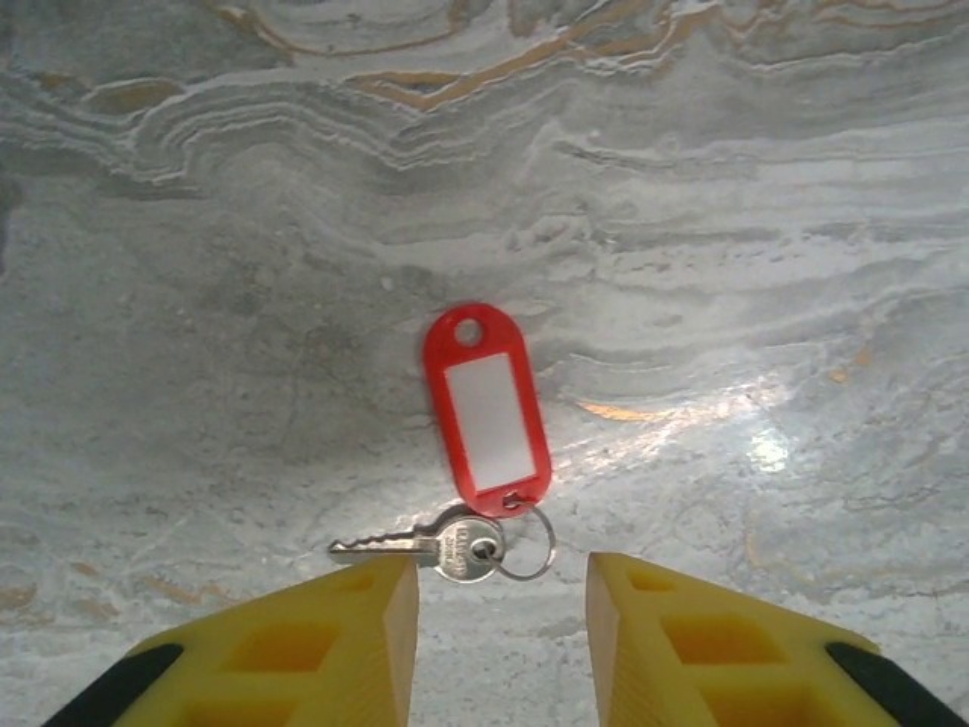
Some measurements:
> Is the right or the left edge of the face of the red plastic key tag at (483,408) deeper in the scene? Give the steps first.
Normal (right, down, forward): [0.15, 0.20, -0.97]
Result: The right edge.
